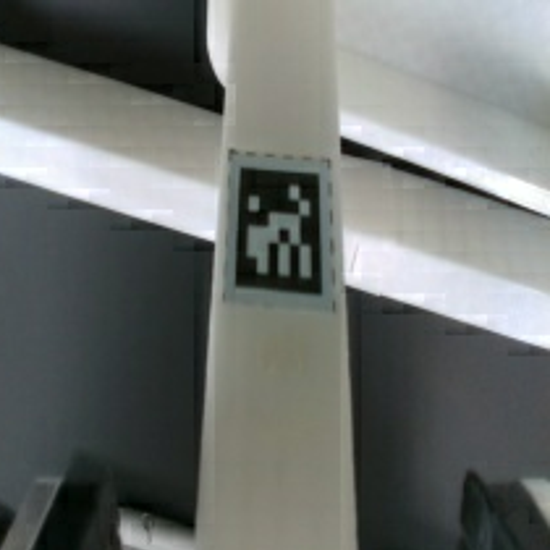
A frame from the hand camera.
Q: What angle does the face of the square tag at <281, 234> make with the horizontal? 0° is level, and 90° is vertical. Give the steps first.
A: Normal (right, down, forward): [0.08, -0.49, -0.87]
Up: [-0.12, 0.73, -0.67]
Result: 77°
